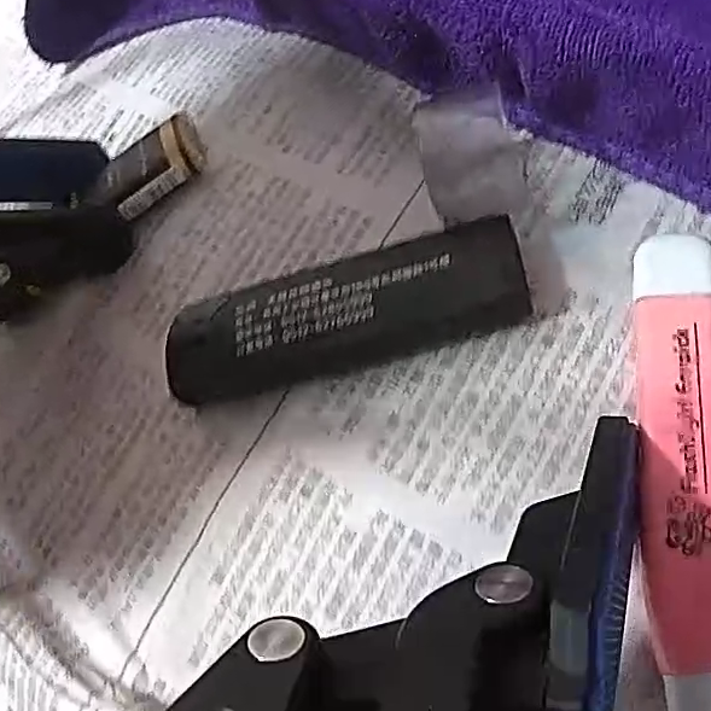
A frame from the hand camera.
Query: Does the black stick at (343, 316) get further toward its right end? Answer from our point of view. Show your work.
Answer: Ends: right (524, 259); left (165, 375)
Axis, left to right (right, down, forward): [0.90, -0.28, -0.33]
Result: Nope.
